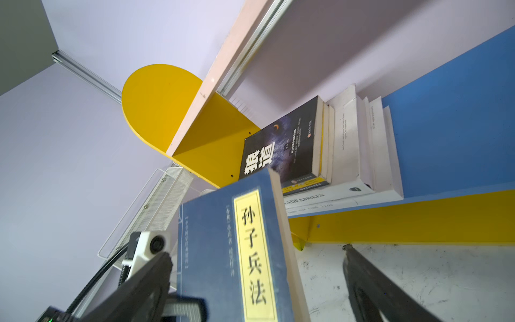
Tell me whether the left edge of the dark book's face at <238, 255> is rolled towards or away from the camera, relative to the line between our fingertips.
Away.

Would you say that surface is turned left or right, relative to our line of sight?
Left.

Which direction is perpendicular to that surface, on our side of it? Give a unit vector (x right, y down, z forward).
[-0.56, -0.29, -0.77]

